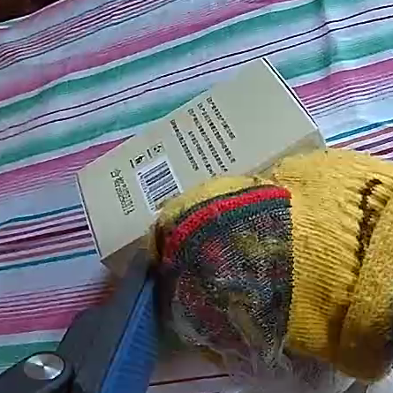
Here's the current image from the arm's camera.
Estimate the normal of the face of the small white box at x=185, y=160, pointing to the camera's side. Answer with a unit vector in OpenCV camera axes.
(-0.40, -0.50, -0.76)
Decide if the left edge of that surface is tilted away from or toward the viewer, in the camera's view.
Away.
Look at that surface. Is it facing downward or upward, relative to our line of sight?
Up.
